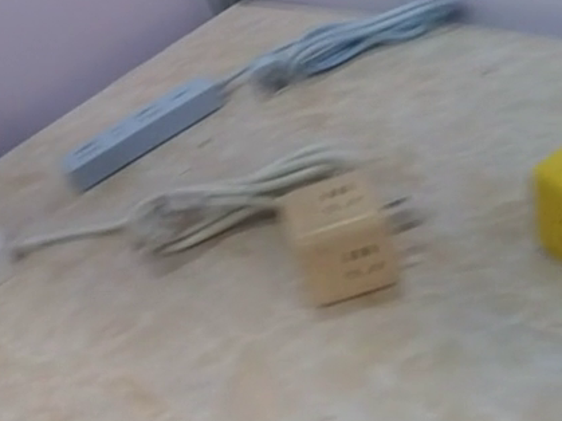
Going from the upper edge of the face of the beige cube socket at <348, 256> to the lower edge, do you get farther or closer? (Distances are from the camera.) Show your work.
Normal (right, down, forward): x=0.14, y=0.56, z=-0.82
Result: Farther
